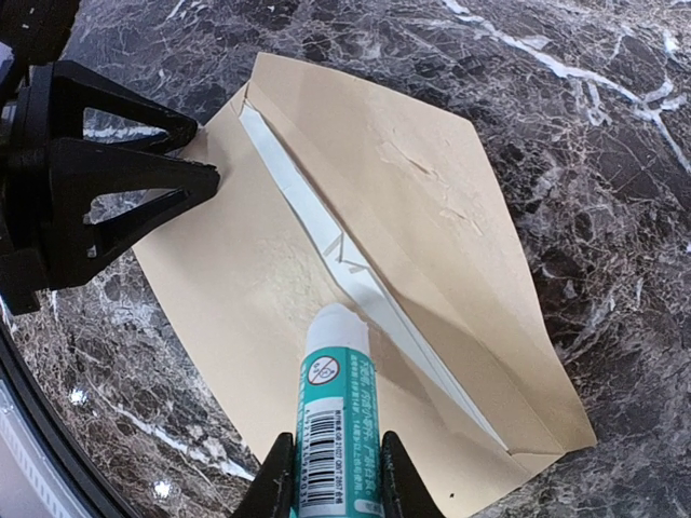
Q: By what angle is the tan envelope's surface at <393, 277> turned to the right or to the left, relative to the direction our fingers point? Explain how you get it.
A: Normal (right, down, forward): [-0.31, -0.08, -0.95]
Fingers: [-0.02, -0.43, 0.90]
Result: to the left by 22°
